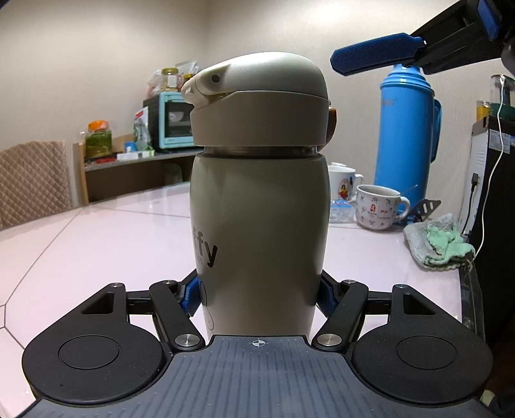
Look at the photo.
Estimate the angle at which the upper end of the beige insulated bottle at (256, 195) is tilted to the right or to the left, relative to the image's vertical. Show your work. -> Ends: upper (247, 53); lower (266, 338)
Result: to the left by 4 degrees
